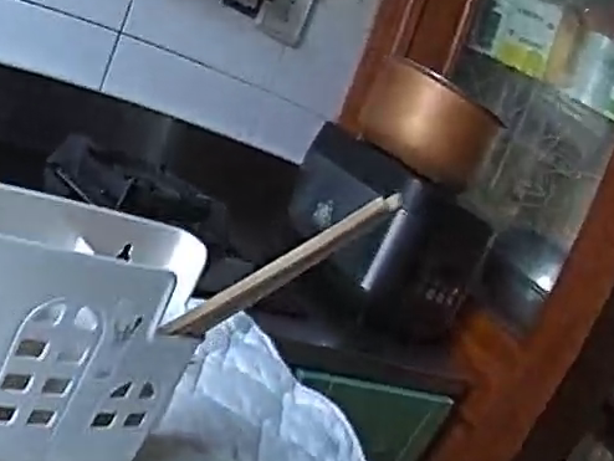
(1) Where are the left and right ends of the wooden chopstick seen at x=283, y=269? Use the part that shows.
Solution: x=163, y=342 and x=400, y=196
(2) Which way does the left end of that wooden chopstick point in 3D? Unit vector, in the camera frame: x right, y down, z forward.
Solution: [-0.82, 0.51, 0.26]
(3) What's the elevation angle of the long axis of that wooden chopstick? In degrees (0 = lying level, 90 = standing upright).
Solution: 59 deg.
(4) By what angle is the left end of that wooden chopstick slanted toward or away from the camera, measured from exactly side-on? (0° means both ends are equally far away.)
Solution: 18 deg away from the camera.
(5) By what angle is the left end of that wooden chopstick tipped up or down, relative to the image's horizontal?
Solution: 32 deg down.
